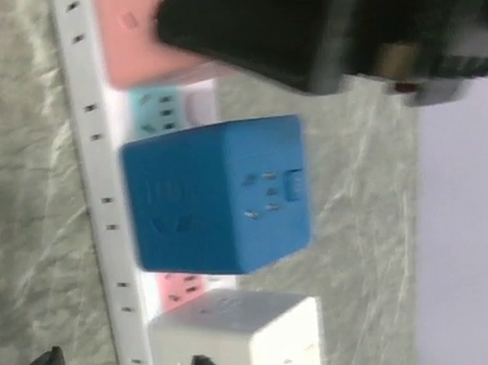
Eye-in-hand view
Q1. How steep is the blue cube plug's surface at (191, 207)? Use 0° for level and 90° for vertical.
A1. 89 degrees

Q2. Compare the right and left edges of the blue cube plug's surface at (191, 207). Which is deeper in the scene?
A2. The left edge

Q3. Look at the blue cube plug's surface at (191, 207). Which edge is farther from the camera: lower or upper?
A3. The lower edge

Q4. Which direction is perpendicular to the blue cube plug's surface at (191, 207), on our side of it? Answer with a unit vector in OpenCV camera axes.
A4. (-0.57, 0.13, -0.81)

